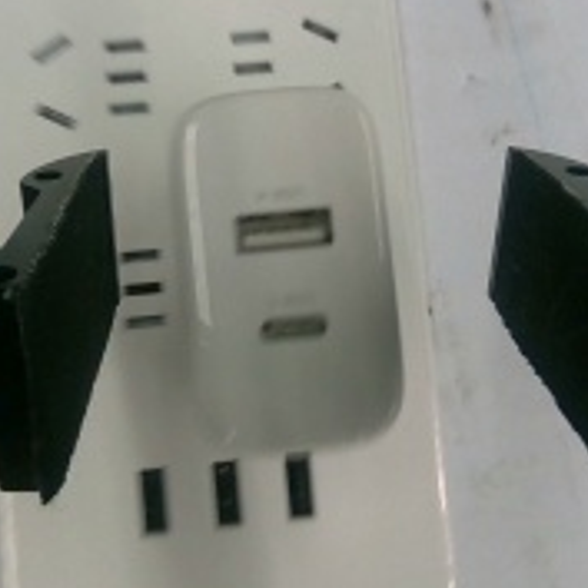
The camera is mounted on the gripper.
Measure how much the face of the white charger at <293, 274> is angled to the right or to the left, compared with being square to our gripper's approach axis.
to the left by 1 degree
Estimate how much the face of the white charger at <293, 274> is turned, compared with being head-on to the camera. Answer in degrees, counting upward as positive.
2
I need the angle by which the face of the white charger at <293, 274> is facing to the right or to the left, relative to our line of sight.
to the right by 3 degrees
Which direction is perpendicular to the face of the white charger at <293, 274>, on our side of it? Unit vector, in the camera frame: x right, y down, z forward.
(0.05, -0.01, -1.00)
